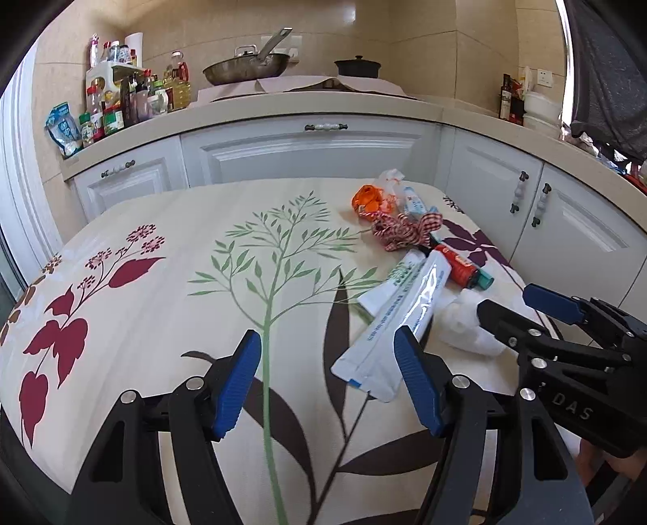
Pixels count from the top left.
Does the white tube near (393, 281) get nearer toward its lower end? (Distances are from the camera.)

Yes

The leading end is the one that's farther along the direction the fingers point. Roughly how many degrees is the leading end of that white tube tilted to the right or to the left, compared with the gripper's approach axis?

45 deg to the right

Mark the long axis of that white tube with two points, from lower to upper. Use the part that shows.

(365, 310) and (419, 250)

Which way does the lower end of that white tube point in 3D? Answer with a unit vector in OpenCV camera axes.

x=-0.67, y=0.50, z=-0.55

